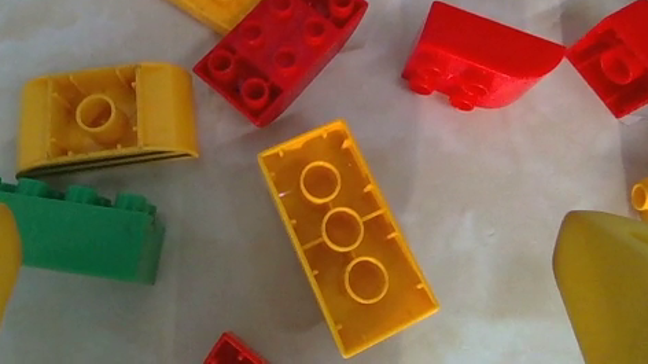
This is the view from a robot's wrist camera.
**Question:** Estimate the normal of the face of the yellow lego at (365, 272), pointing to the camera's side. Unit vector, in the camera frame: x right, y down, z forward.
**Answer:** [0.03, -0.26, -0.97]

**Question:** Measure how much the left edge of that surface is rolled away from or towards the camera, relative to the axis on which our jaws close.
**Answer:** 2° away from the camera.

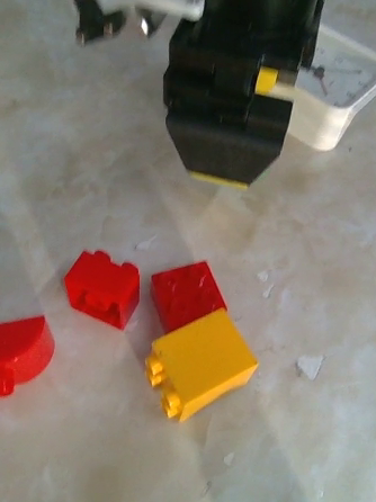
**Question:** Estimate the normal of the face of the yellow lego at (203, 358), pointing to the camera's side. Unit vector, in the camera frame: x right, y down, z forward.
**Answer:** [0.07, -0.55, -0.83]

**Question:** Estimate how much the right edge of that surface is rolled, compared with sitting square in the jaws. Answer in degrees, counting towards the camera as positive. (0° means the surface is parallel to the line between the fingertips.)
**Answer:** -6

